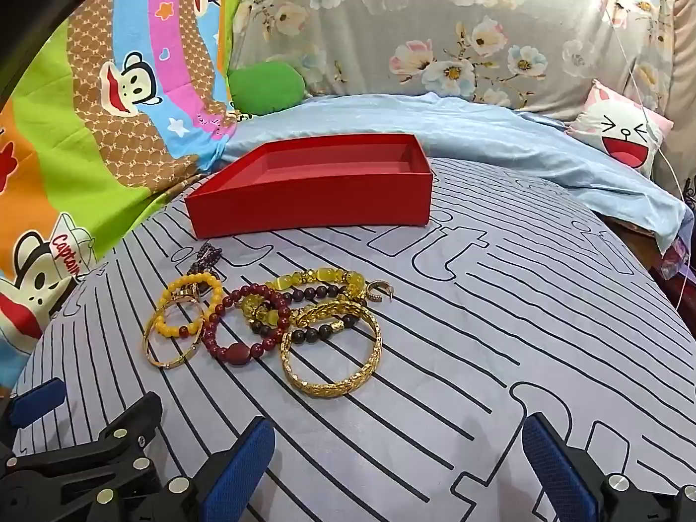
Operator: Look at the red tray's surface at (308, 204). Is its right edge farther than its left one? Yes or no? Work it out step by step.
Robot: Normal (right, down, forward): x=-0.10, y=0.55, z=-0.83
Result: no
